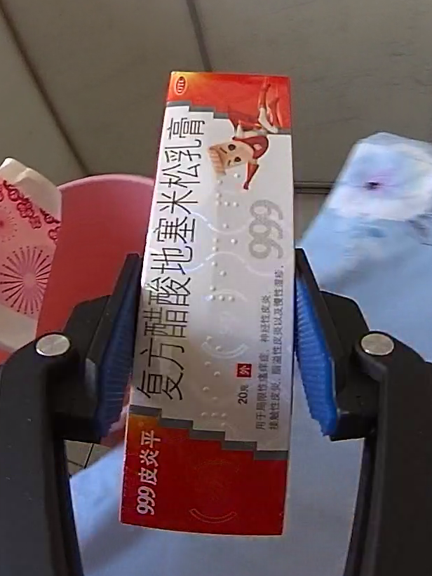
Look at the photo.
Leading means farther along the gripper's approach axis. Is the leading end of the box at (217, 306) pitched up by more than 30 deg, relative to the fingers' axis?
yes
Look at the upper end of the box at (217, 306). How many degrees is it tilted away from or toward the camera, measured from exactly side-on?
away from the camera by 13 deg
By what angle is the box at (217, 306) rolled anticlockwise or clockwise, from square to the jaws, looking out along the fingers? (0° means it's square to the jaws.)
clockwise by 4 deg
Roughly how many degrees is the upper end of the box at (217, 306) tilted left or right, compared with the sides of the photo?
right by 3 deg
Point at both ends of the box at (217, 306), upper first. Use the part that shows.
(229, 73) and (204, 533)
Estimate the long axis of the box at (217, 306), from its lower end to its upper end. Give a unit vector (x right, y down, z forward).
[0.05, -0.98, 0.20]
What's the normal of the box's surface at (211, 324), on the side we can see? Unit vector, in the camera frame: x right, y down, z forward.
[-0.02, -0.20, -0.98]
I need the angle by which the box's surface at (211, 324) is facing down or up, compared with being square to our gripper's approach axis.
up by 45 deg
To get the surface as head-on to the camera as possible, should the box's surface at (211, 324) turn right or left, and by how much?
turn it right by 2 deg
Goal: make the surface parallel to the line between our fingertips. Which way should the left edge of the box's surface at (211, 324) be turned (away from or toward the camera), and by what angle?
turn it toward the camera by 2 deg
